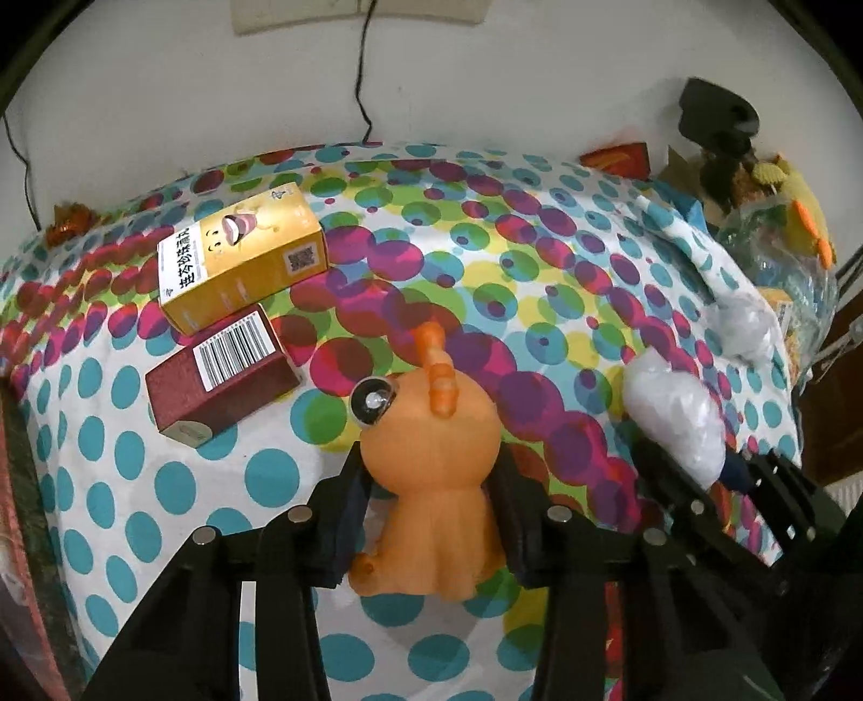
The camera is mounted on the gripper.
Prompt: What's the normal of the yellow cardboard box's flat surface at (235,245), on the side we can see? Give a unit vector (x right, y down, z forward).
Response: x=0.15, y=-0.45, z=-0.88

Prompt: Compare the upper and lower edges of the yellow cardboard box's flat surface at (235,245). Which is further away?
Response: upper

